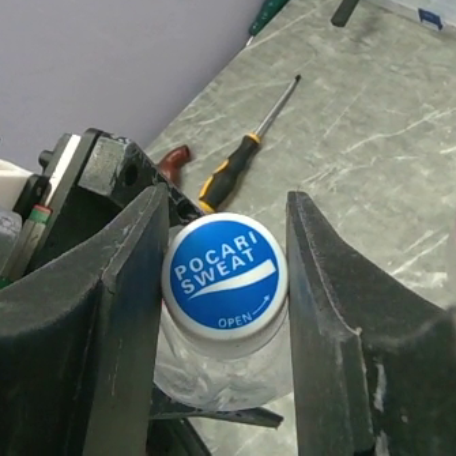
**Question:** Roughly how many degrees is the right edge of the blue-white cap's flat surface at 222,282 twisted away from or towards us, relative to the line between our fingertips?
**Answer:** 1 deg away

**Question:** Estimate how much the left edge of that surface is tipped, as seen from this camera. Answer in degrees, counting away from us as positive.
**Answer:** 2

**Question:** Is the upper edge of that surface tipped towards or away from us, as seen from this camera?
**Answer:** away

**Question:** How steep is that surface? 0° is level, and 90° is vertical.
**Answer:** 26 deg

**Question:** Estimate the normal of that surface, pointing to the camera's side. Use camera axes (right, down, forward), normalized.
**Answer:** [-0.03, -0.23, -0.97]

